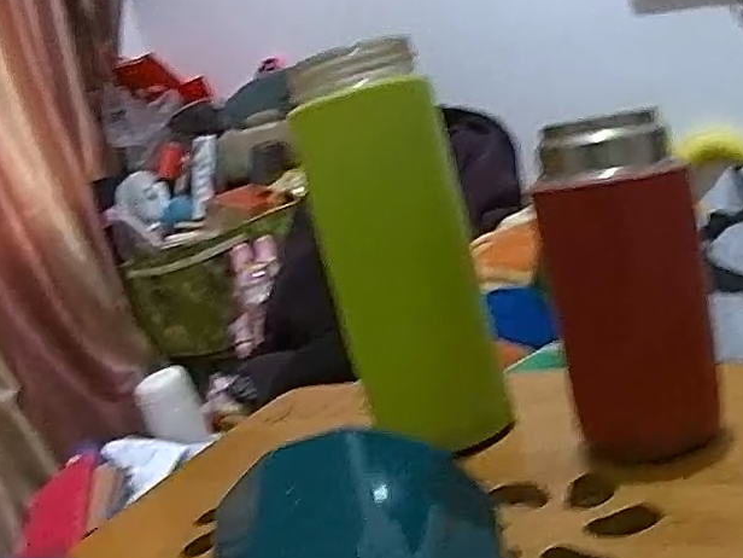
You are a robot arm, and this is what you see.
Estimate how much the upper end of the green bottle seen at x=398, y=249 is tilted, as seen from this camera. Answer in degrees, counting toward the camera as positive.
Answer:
7
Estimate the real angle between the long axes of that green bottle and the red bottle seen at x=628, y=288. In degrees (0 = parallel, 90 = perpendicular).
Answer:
0°
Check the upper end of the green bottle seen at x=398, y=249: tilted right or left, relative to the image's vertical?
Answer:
Left
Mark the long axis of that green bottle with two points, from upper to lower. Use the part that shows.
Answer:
x=347, y=46 and x=454, y=454
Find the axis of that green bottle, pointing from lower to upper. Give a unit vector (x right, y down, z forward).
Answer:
[-0.27, -0.95, -0.14]
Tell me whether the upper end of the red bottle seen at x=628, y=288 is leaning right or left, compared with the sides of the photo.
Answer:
Left
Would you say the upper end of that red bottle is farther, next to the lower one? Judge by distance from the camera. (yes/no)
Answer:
No
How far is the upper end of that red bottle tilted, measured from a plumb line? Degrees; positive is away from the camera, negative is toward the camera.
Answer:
1
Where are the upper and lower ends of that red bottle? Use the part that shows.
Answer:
x=595, y=117 and x=657, y=460
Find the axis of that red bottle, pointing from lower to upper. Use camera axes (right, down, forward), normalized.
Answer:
[-0.28, -0.95, -0.14]
